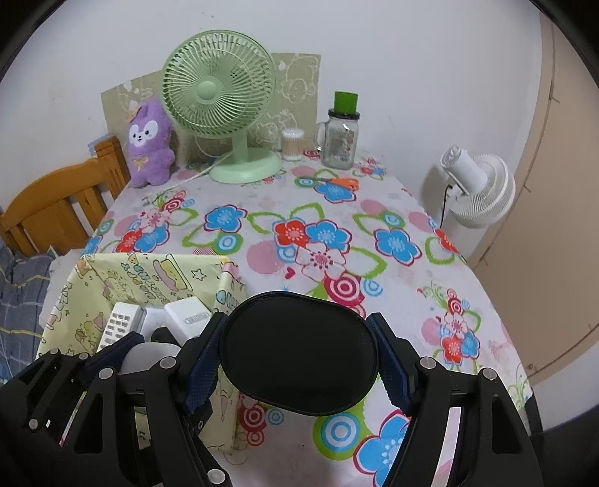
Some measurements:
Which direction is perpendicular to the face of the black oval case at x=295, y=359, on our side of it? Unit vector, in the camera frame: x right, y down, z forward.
(-0.08, -0.66, -0.75)
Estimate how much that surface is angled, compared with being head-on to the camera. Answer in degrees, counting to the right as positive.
-6
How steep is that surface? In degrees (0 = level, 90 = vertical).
8 degrees
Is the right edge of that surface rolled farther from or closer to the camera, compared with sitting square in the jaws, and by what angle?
closer to the camera by 5 degrees
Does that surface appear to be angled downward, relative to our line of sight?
no
